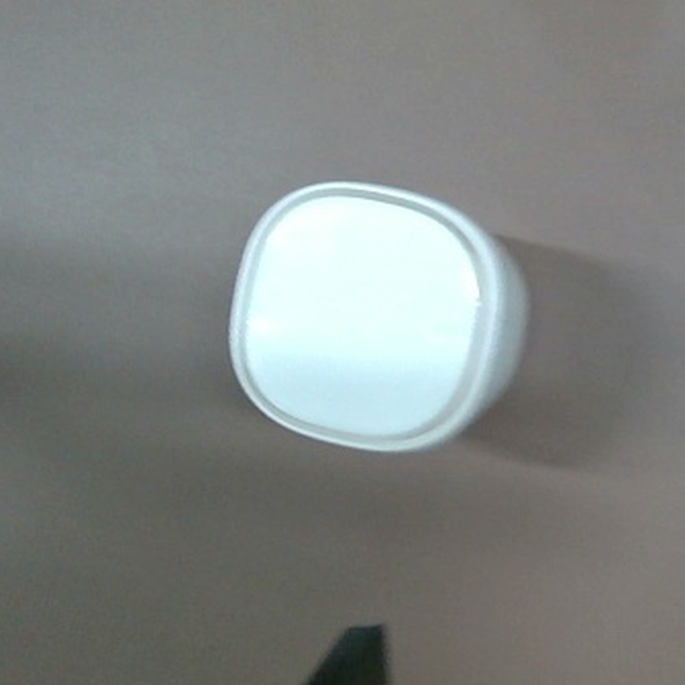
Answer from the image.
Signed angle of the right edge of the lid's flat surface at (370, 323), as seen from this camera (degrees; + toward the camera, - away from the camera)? 20
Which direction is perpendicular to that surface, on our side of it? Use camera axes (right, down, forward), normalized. [-0.38, 0.05, -0.92]
